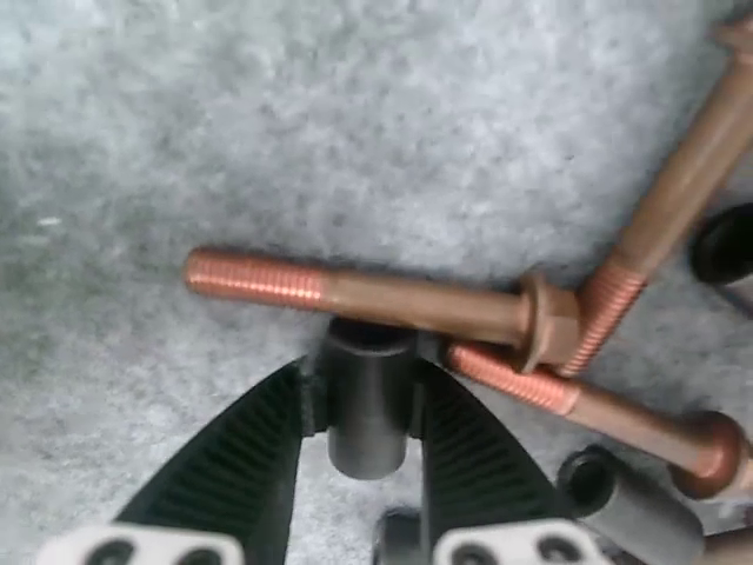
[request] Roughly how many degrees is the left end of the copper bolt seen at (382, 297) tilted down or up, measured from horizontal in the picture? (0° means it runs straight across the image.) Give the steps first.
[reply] Ends: left (185, 263); right (578, 332)
Result: 10 deg up.
